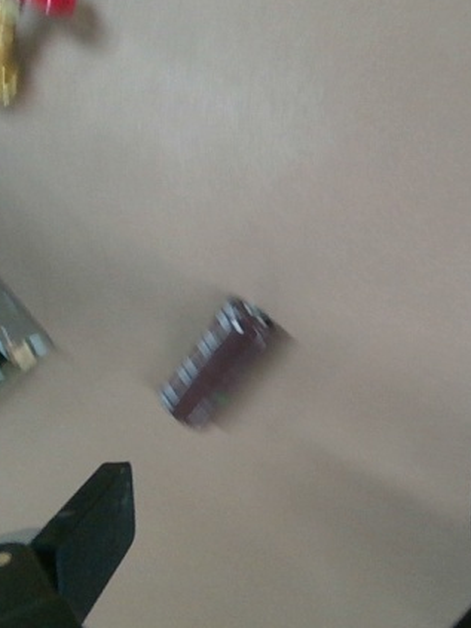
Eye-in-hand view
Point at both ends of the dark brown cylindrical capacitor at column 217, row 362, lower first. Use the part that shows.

column 177, row 419 and column 256, row 307

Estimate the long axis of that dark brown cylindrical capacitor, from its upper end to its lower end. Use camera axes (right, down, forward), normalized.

(-0.56, 0.81, 0.18)

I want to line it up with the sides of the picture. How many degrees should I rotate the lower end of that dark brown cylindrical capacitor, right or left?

turn it 35 deg right

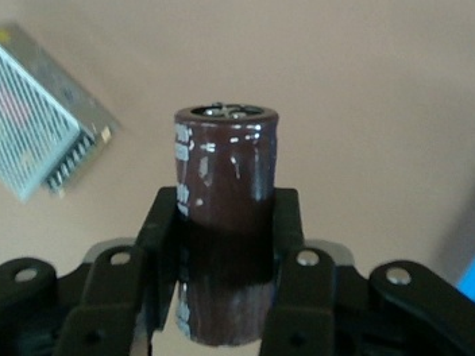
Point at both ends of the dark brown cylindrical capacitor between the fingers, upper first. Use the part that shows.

column 232, row 104 and column 220, row 346

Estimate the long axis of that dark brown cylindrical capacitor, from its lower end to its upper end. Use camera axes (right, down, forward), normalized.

(0.04, -0.96, -0.29)

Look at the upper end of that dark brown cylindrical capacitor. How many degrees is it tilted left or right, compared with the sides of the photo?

3 deg right

